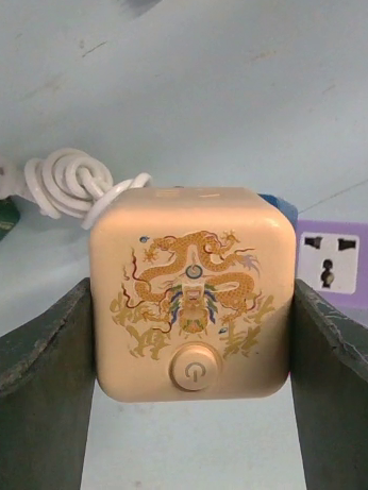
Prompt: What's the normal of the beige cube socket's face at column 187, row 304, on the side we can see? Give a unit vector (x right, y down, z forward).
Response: x=0.02, y=0.22, z=-0.97

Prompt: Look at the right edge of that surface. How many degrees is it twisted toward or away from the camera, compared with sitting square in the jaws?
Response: Away from the camera by 3 degrees.

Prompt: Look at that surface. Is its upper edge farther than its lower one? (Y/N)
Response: N

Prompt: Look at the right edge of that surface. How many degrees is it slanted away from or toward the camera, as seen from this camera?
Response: Away from the camera by 2 degrees.

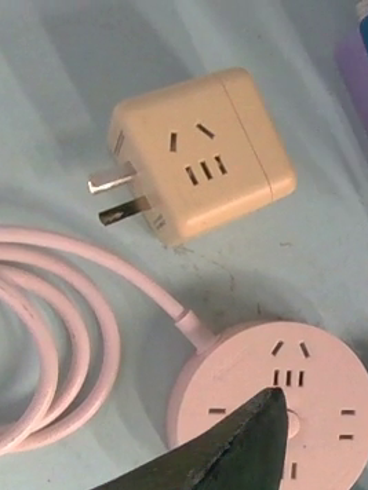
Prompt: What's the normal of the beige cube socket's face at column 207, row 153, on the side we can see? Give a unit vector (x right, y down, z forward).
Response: x=0.16, y=-0.09, z=-0.98

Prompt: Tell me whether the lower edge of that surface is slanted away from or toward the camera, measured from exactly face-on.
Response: Toward the camera.

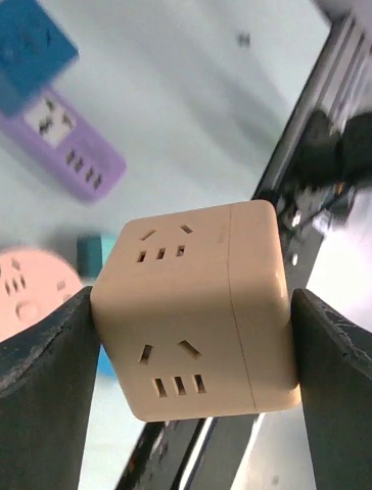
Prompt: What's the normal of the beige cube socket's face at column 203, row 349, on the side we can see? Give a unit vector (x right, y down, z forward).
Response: x=-0.10, y=0.40, z=-0.91

